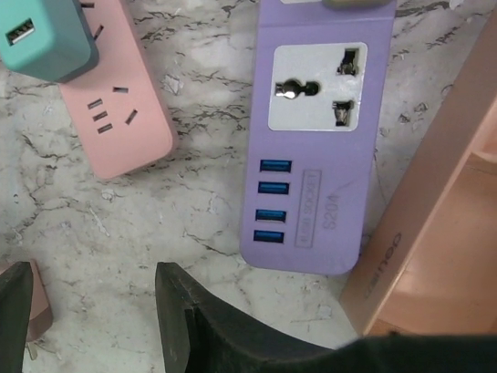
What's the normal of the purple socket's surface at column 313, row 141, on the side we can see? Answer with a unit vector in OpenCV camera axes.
(-0.01, 0.11, -0.99)
